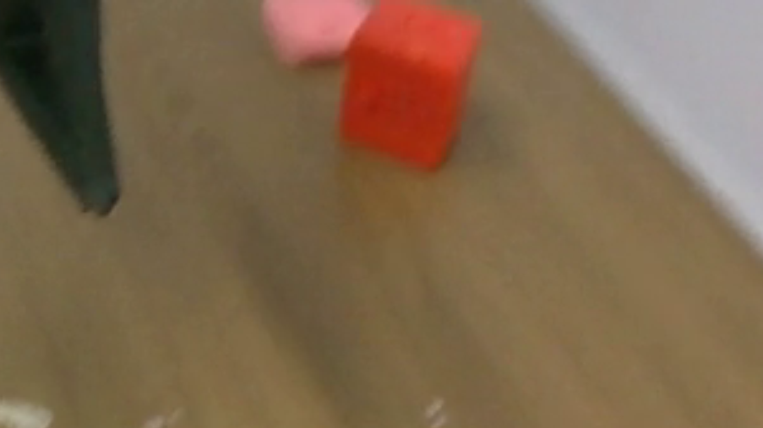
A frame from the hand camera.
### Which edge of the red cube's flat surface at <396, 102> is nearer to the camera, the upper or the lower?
Upper

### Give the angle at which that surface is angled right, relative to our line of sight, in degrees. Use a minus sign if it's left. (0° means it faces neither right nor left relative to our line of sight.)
-20

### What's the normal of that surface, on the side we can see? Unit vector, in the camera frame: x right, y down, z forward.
[-0.31, 0.51, -0.80]

